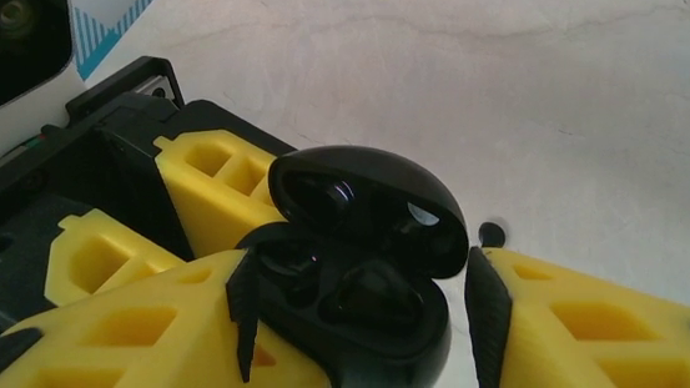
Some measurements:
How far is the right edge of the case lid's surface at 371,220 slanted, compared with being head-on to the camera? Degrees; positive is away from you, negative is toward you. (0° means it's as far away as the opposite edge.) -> -27
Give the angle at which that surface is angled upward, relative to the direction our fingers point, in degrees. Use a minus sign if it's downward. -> 10
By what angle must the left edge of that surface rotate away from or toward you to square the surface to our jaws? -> turn it 25° toward me
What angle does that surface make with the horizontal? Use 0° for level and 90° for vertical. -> 42°
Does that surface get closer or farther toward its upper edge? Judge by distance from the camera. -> closer
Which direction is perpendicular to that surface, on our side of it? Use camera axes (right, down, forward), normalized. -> (-0.45, 0.42, -0.79)
